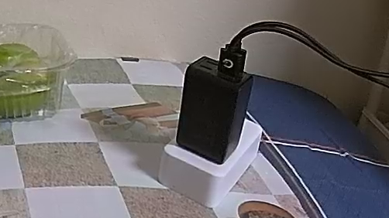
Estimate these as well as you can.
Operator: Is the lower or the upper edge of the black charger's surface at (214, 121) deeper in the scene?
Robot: lower
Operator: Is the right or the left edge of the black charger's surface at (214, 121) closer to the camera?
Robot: right
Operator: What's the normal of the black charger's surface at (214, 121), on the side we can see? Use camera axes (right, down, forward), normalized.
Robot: x=-0.32, y=0.35, z=-0.88
